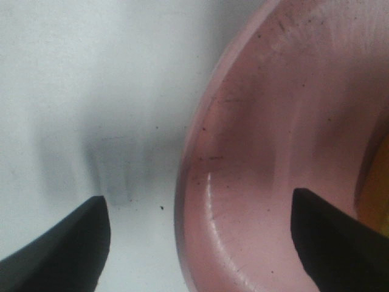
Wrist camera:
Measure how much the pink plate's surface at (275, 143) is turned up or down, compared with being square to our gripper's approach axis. 1 degree up
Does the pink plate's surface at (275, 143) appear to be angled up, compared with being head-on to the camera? No
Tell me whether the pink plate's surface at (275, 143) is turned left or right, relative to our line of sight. Right
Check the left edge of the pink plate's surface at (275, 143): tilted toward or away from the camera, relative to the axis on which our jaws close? Toward the camera
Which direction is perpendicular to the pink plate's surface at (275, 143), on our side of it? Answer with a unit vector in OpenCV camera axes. x=0.17, y=0.37, z=-0.91
